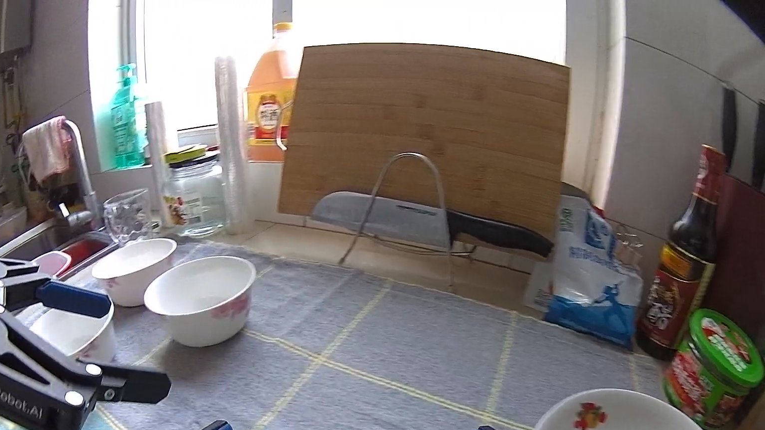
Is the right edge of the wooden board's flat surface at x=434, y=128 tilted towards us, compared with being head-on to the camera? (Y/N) Y
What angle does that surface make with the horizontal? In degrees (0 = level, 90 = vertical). 71°
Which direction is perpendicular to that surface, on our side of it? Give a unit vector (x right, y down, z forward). x=-0.28, y=-0.04, z=-0.96
